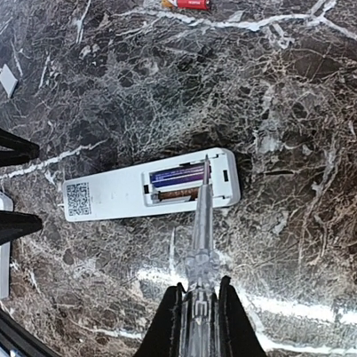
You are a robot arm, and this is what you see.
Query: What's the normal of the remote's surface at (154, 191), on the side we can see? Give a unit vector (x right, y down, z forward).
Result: (-0.48, -0.01, -0.88)
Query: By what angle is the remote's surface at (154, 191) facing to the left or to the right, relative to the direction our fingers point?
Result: 28° to the left
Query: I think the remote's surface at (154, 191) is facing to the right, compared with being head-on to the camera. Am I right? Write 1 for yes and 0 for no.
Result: 0
